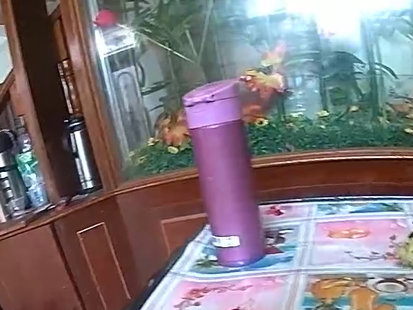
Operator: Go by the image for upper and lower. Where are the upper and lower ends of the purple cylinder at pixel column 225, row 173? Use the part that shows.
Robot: column 209, row 83 and column 241, row 265
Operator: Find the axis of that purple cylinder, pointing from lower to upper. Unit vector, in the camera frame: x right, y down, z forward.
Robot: x=-0.19, y=-0.98, z=-0.11
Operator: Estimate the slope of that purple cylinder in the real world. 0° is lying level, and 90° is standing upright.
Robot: 90°
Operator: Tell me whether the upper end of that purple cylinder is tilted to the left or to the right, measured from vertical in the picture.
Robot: left
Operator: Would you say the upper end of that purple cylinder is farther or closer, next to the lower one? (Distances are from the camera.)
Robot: closer
